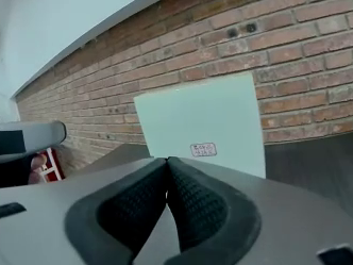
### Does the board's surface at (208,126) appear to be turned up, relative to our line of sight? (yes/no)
no

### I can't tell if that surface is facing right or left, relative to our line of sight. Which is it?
left

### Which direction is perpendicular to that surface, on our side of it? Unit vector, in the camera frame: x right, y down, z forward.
[-0.37, 0.43, -0.83]

